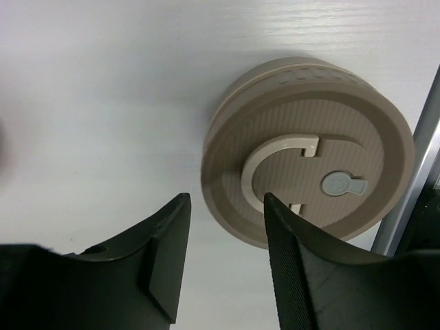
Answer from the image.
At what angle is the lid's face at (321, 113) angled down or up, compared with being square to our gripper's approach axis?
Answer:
19 deg up.
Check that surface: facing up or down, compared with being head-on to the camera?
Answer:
Down.
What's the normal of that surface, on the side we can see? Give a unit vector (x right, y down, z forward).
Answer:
[-0.05, 0.51, -0.86]
